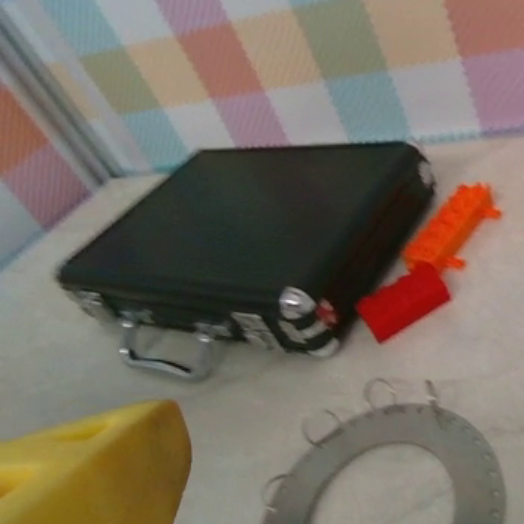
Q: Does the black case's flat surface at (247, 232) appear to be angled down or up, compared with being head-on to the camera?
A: Up.
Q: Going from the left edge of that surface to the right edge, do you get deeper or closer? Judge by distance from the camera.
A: Closer.
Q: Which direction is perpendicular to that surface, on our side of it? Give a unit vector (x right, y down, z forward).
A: x=-0.46, y=-0.72, z=-0.51
